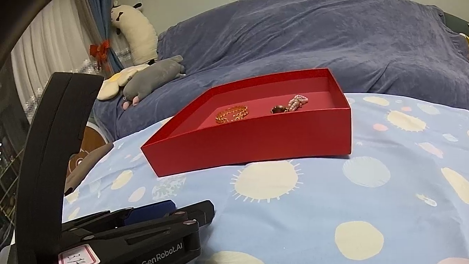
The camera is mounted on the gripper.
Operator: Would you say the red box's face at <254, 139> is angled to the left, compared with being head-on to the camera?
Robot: Yes
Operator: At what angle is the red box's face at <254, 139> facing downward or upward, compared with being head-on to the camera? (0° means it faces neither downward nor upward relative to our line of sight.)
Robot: 30 degrees downward
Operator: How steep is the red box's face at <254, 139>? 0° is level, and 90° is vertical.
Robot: 89 degrees
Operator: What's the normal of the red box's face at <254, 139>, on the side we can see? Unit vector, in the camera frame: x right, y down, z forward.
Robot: (-0.26, 0.47, -0.84)
